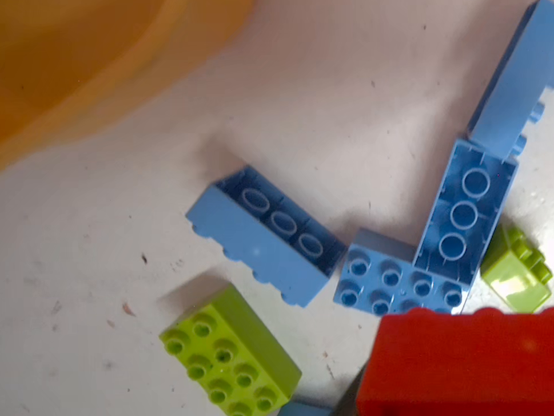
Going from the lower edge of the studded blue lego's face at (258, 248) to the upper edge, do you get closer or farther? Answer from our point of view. closer
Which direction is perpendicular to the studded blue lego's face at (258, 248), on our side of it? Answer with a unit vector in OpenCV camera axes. [-0.39, 0.33, -0.86]
